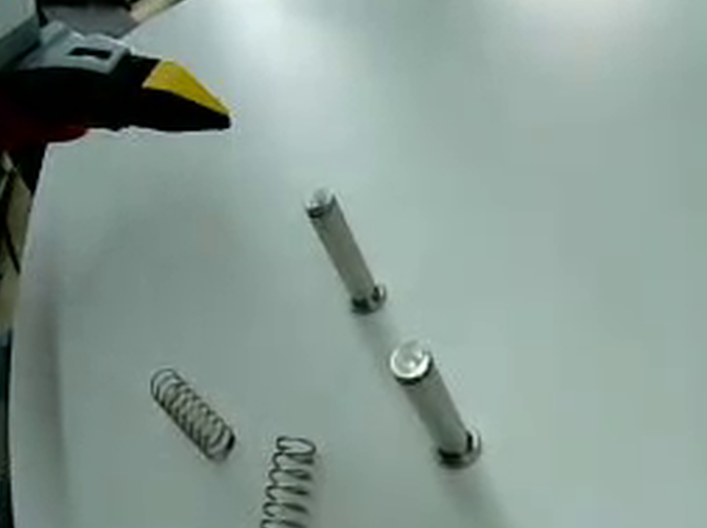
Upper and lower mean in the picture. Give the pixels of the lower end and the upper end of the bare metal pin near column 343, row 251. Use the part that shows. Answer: column 374, row 310 and column 314, row 192
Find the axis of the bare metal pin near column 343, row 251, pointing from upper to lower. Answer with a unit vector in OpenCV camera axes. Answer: [0.33, 0.64, 0.70]
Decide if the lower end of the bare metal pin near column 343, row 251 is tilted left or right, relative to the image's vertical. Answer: right
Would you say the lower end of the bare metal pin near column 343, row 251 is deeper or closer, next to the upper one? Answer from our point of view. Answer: deeper
